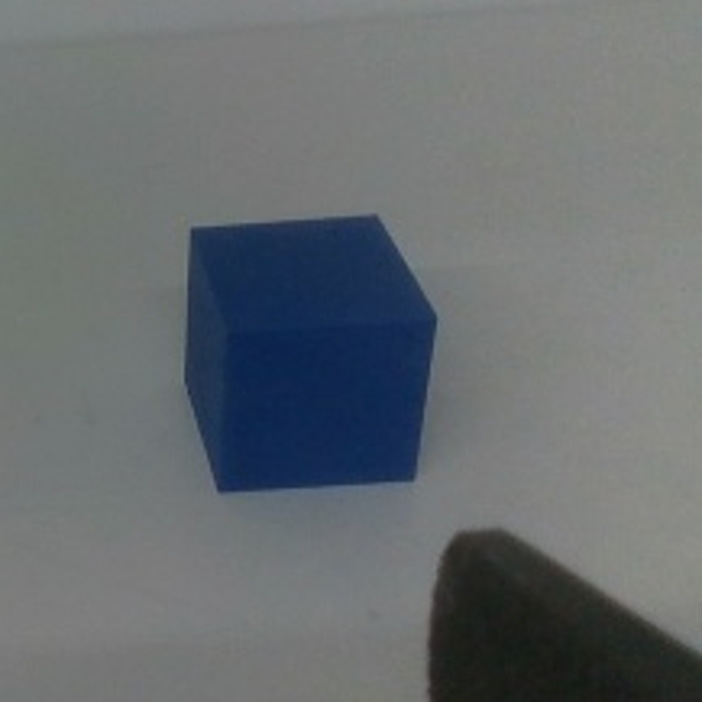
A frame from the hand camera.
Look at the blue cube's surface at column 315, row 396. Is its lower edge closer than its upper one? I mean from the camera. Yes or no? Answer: no
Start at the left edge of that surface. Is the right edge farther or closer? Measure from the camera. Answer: farther
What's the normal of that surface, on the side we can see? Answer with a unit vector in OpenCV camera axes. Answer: [0.25, 0.56, -0.79]
